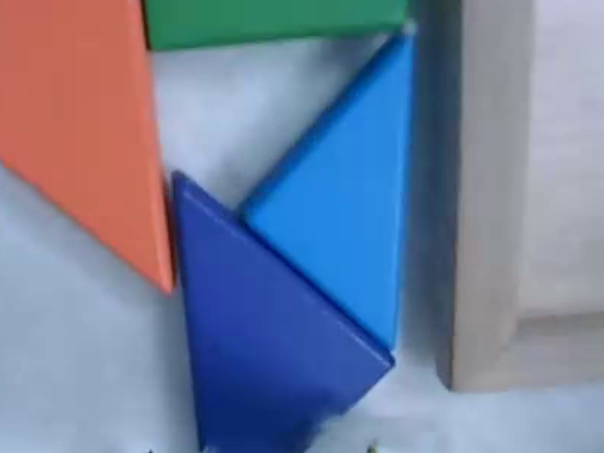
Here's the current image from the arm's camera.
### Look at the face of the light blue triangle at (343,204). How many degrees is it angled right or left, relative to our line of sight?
Right by 11 deg

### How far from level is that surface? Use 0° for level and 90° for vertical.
1 deg

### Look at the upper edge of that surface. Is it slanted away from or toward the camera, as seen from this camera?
Toward the camera

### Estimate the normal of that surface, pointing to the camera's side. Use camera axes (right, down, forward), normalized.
x=0.13, y=0.22, z=-0.97

